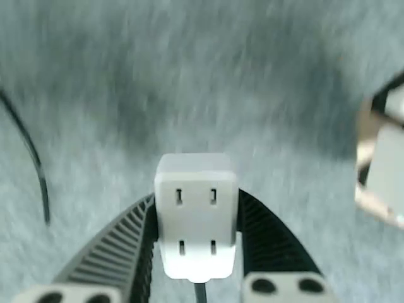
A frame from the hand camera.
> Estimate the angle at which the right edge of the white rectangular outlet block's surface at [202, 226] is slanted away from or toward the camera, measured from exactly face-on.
toward the camera by 3°
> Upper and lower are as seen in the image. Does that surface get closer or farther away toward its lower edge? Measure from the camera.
farther away
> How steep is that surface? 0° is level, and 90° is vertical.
4°
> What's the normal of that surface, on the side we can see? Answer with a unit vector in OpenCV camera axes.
(-0.04, 0.33, -0.94)
